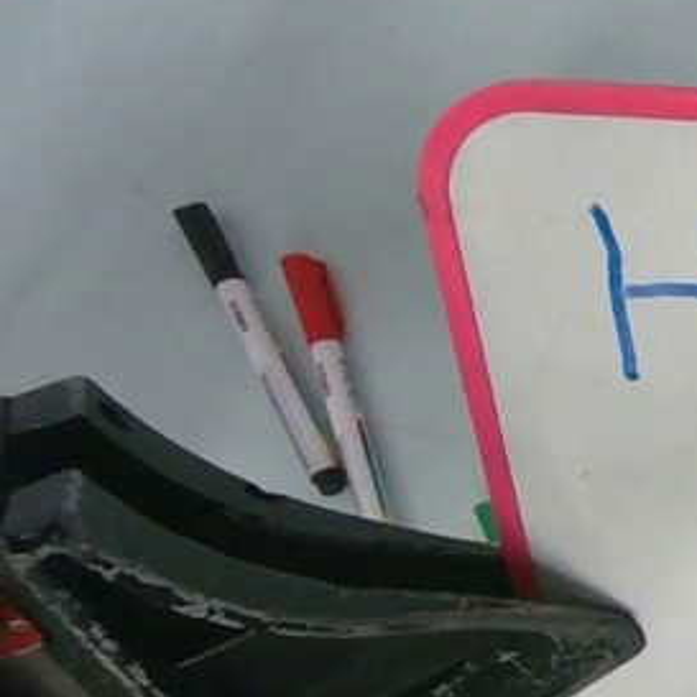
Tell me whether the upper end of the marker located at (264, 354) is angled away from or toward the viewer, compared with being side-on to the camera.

Away

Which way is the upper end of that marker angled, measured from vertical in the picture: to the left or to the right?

Left

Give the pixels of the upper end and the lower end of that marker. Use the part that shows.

(189, 205) and (333, 494)

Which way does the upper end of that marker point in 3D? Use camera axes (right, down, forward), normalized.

(-0.33, -0.77, 0.55)

